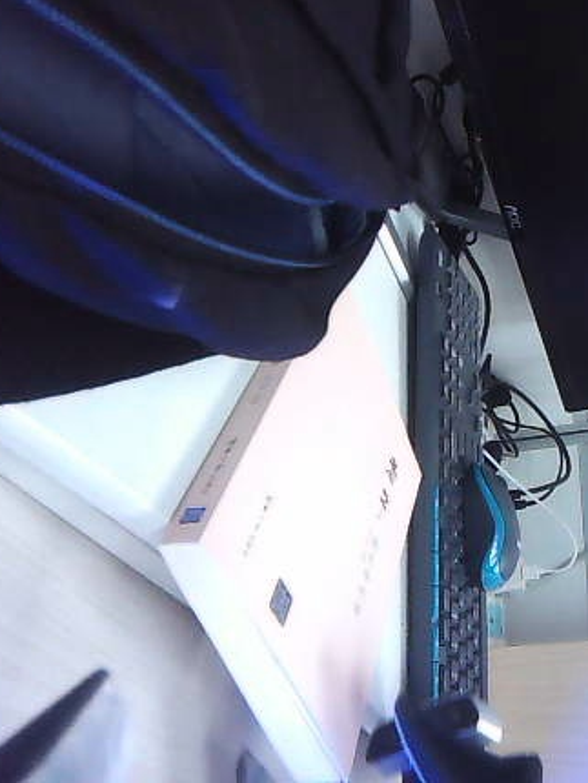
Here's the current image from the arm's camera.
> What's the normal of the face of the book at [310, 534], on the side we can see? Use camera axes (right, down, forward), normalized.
[0.89, -0.11, -0.43]
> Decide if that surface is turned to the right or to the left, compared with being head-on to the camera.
Right
